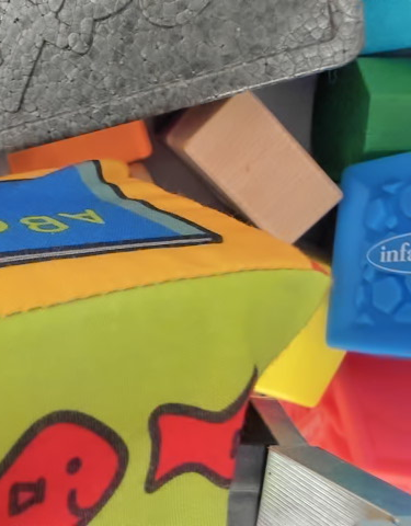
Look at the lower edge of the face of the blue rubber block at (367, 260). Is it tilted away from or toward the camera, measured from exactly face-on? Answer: toward the camera
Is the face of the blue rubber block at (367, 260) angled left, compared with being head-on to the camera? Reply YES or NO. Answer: YES
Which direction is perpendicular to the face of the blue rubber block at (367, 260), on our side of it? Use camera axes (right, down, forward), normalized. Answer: (-0.75, -0.15, -0.65)
